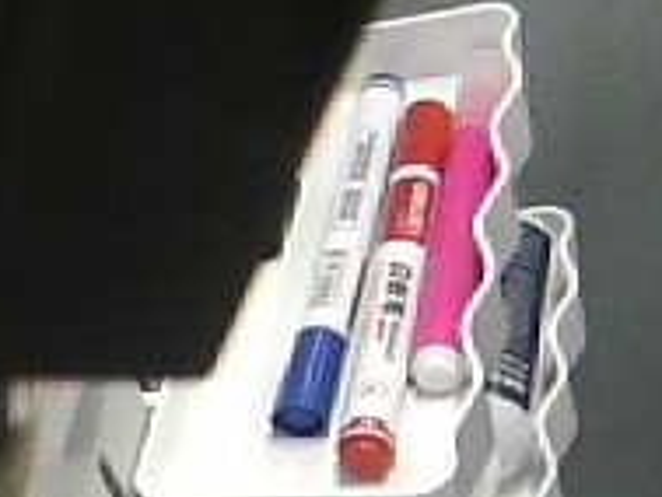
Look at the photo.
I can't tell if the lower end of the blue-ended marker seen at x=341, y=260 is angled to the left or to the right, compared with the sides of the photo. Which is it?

Left

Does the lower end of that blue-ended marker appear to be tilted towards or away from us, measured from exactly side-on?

Towards

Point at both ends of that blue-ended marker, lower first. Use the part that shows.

x=296, y=437 and x=388, y=74

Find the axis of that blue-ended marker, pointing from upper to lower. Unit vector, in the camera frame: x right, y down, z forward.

x=-0.15, y=0.68, z=-0.72

